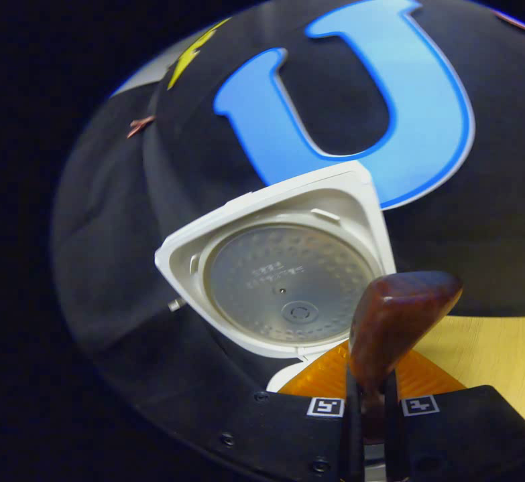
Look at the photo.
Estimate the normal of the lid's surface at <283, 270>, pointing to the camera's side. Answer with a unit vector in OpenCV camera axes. [-0.25, 0.44, -0.86]
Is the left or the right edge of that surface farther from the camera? left
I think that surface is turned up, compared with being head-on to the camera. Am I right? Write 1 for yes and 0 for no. 0
